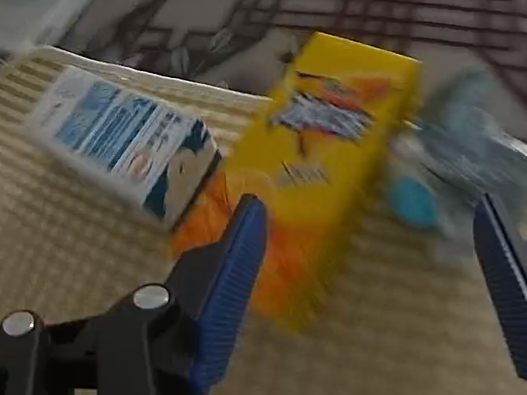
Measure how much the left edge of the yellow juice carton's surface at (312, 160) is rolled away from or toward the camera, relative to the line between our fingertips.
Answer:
6 deg away
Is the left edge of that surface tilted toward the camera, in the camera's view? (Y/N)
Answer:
N
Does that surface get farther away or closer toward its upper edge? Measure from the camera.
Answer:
Farther away
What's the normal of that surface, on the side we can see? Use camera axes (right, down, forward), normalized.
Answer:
(-0.29, -0.42, -0.86)
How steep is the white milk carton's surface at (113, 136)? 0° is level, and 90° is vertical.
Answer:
2 deg
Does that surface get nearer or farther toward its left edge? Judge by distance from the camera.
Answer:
Farther
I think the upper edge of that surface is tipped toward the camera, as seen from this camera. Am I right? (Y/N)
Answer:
N
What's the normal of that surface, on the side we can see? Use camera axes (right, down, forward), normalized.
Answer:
(-0.27, -0.42, -0.87)
